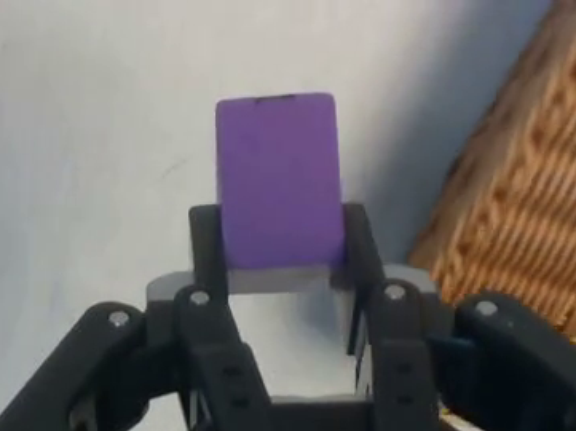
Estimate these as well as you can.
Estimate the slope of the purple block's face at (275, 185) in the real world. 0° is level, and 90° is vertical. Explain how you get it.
Normal (right, down, forward): (0.08, -0.20, -0.98)
Up: (0.18, 0.47, -0.87)
Result: 40 deg
